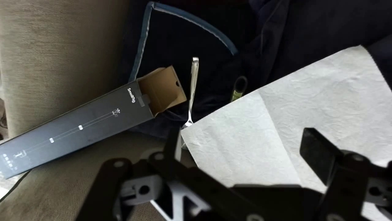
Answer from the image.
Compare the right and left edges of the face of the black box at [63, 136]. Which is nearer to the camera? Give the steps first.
Normal (right, down, forward): x=-0.28, y=0.22, z=-0.94
Result: the right edge
